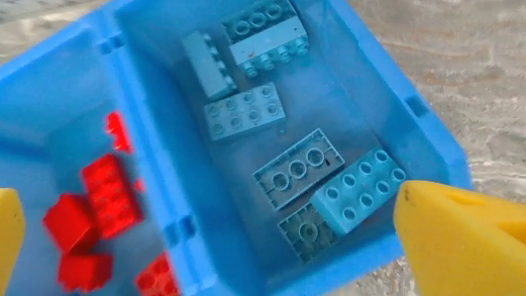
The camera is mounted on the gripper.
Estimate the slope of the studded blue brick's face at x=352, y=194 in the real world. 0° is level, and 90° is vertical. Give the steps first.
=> Normal (right, down, forward): x=0.15, y=-0.35, z=-0.92
Up: x=-0.16, y=-0.18, z=-0.97
Result: 21°.
